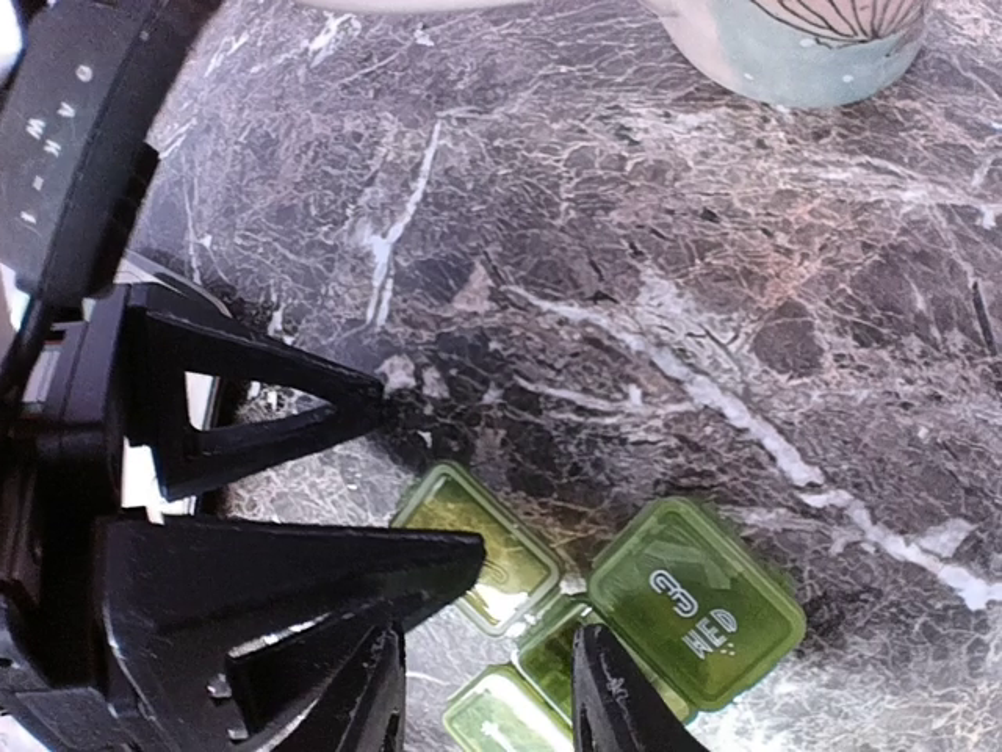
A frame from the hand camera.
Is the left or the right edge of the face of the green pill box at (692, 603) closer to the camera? The right edge.
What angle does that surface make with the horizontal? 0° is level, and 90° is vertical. 5°.
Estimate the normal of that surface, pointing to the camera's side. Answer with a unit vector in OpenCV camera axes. x=-0.51, y=-0.14, z=-0.85
